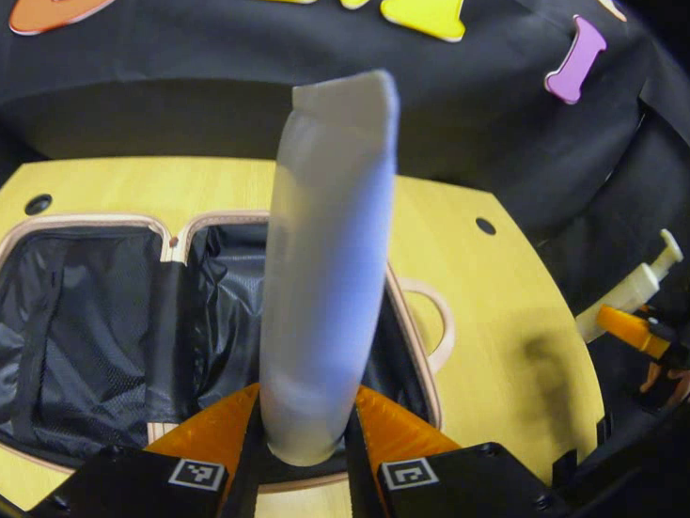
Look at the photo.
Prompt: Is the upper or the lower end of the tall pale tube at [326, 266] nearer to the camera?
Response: The upper end

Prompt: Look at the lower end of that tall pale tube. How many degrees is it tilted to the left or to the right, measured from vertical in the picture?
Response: 7 degrees to the left

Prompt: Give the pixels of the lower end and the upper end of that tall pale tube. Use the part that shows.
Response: [298, 466] and [347, 65]

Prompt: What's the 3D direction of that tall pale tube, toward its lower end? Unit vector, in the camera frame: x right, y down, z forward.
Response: x=-0.12, y=0.96, z=0.26

